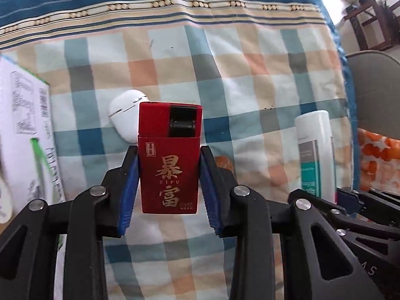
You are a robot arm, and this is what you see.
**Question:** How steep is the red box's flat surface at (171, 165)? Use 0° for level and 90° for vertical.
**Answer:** 15°

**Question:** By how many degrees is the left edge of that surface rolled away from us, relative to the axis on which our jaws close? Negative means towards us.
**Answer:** 2

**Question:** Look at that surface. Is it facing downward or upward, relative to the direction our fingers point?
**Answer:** up

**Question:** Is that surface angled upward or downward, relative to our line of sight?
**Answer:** down

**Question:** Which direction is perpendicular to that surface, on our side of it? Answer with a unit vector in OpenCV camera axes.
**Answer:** [0.13, 0.35, -0.93]

